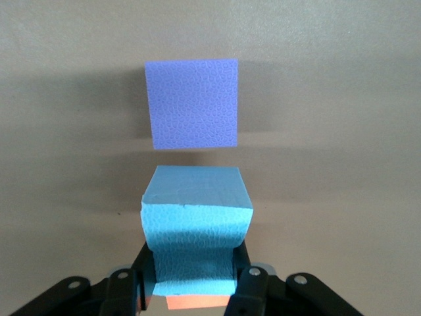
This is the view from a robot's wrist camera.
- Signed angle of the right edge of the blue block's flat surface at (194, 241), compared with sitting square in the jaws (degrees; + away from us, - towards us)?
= 0
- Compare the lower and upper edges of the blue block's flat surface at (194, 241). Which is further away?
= Lower.
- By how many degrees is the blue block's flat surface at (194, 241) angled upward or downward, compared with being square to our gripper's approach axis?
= Down by 12°.
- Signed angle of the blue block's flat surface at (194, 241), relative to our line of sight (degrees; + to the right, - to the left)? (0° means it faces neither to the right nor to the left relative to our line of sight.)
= -3
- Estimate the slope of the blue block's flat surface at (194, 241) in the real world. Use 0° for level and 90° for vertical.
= 3°.
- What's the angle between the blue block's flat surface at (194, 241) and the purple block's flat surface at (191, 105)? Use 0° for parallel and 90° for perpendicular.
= 4°.
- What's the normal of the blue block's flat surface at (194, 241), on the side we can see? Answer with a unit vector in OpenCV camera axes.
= (0.01, 0.32, -0.95)
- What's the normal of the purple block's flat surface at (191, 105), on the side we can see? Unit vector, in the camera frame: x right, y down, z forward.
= (0.02, 0.39, -0.92)
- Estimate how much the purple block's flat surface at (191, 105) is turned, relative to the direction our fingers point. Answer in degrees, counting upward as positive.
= -17
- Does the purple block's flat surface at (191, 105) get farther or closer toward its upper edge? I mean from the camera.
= Closer.
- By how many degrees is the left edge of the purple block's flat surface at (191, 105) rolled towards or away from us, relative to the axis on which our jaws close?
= Towards by 1°.
